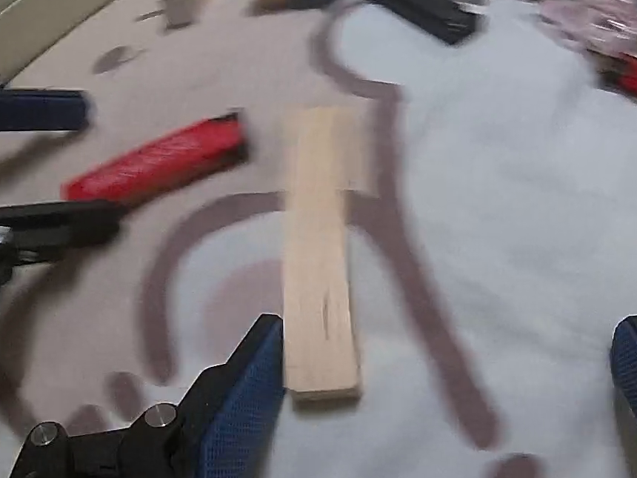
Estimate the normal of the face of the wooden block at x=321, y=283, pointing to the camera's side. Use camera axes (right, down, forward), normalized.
(-0.18, -0.57, -0.80)

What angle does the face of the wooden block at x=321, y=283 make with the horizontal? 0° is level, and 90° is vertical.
1 deg

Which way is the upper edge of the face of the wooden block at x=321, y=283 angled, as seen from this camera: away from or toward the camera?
away

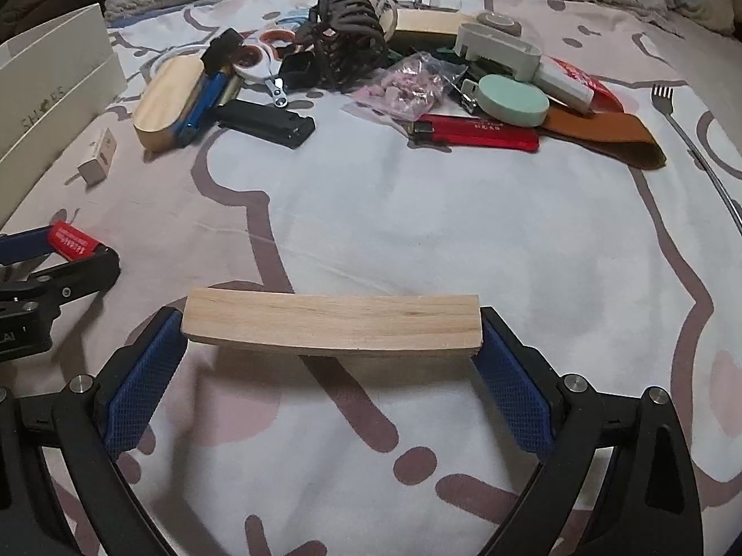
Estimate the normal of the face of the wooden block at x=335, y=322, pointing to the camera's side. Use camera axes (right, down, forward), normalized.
(0.03, -0.44, -0.90)

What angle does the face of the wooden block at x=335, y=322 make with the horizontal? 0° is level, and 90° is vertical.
6 deg

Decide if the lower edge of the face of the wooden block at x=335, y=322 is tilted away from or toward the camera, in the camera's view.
toward

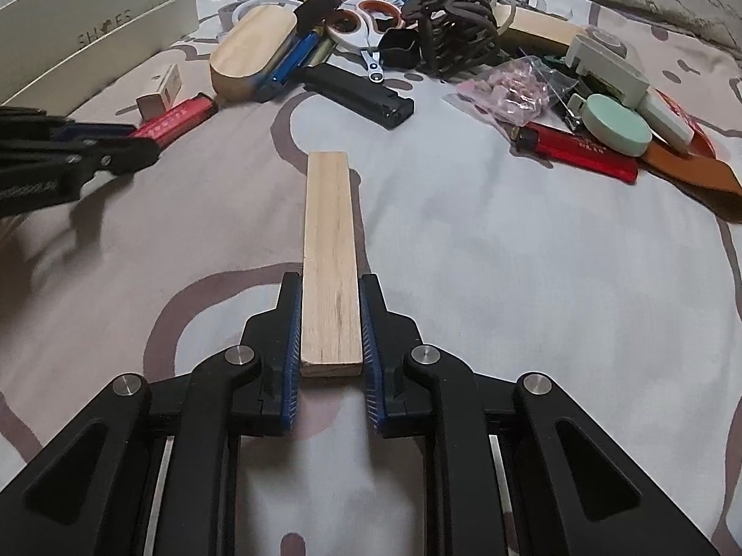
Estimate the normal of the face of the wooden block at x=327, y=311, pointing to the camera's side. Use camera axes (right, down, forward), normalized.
(0.05, -0.51, -0.86)

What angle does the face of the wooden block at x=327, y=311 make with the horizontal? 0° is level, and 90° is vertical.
2 deg

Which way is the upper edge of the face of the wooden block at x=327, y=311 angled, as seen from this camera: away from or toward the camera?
away

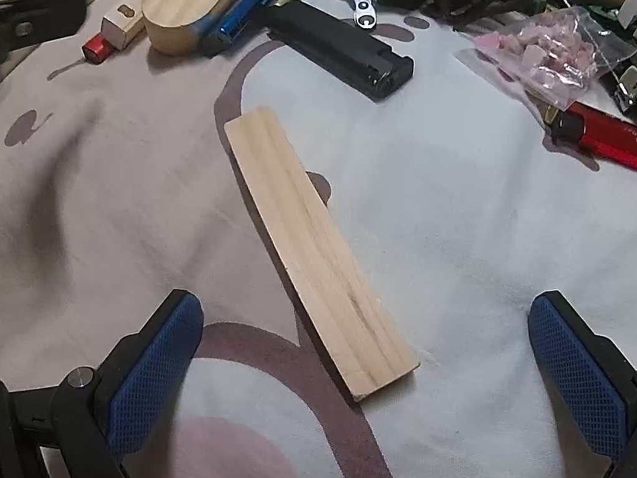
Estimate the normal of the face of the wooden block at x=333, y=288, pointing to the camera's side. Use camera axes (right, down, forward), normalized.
(-0.08, -0.43, -0.90)

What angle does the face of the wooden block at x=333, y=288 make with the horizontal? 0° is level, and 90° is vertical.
2 deg

